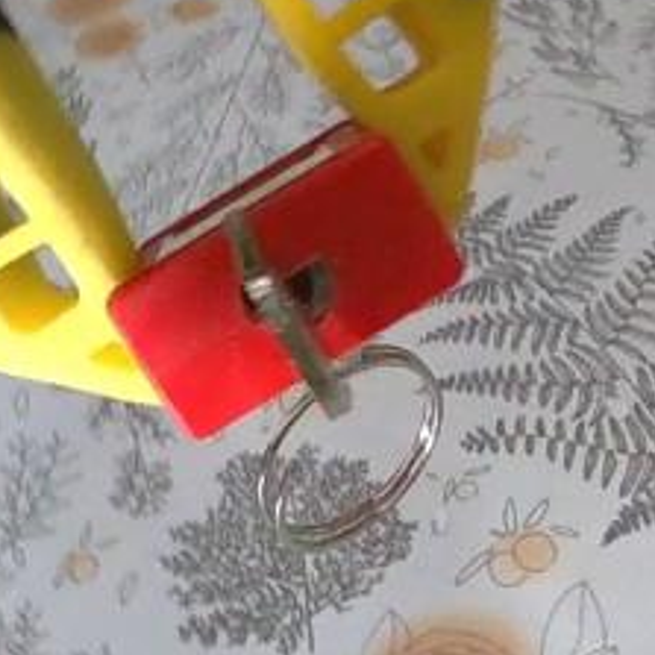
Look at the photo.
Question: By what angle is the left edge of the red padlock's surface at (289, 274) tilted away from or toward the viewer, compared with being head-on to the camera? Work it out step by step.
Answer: Normal (right, down, forward): x=0.07, y=0.20, z=-0.98
Result: Toward the viewer by 2 degrees.

